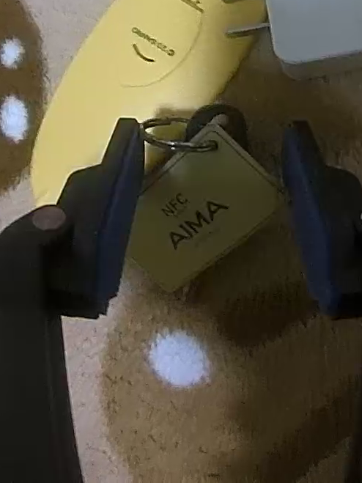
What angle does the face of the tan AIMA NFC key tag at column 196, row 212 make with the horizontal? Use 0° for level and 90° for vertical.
22°
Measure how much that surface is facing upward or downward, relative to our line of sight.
17° down
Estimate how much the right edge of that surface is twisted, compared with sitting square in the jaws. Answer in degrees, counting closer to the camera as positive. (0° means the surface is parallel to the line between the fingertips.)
4
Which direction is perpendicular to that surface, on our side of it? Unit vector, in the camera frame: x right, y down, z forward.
x=-0.14, y=0.35, z=-0.93
